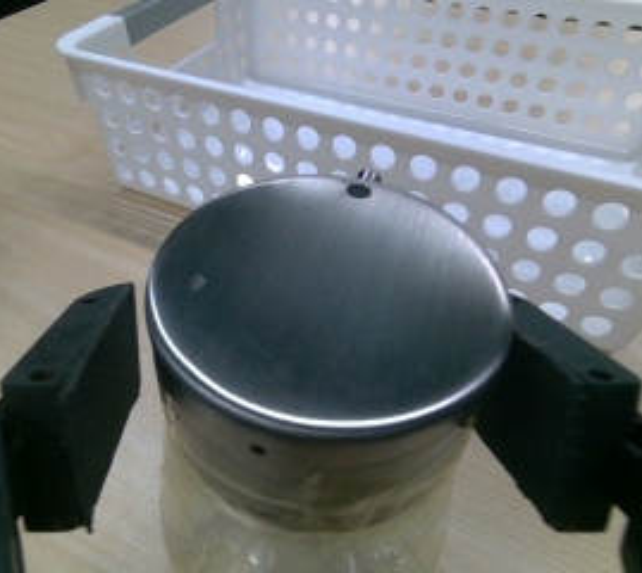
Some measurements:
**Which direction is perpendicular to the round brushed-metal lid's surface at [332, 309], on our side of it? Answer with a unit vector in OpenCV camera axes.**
(0.09, -0.67, -0.73)

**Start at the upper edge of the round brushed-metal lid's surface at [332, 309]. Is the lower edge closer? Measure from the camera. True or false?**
true

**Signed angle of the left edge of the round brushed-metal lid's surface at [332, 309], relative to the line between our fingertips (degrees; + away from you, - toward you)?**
1

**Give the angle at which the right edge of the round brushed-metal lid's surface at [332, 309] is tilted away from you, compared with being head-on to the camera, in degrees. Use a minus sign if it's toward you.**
8

